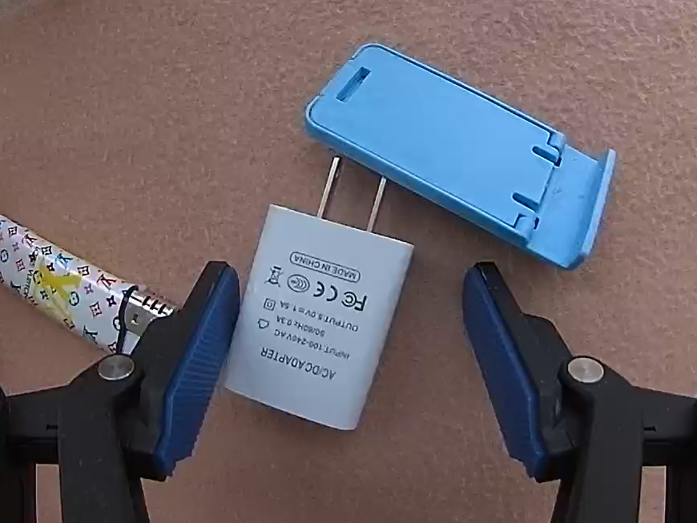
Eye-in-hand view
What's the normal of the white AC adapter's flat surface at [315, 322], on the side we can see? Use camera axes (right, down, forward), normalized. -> (-0.11, -0.03, -0.99)
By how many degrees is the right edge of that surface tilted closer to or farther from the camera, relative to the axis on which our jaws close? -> 7° closer
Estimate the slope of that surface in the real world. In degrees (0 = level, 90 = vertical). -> 2°
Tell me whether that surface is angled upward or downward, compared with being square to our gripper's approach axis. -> Up
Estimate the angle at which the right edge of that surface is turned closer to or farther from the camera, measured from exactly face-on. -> 10° closer
